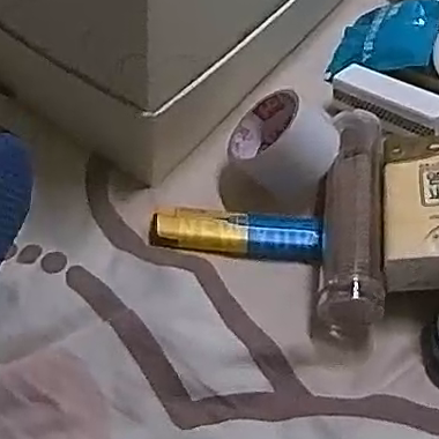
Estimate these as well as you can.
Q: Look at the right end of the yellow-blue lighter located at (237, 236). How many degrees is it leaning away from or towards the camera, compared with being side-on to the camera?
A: 3 degrees away
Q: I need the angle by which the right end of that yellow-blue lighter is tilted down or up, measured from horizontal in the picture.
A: 5 degrees down
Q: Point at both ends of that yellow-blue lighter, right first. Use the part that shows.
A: (323, 241) and (151, 227)
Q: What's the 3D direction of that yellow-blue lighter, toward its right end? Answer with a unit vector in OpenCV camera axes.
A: [1.00, 0.08, 0.03]
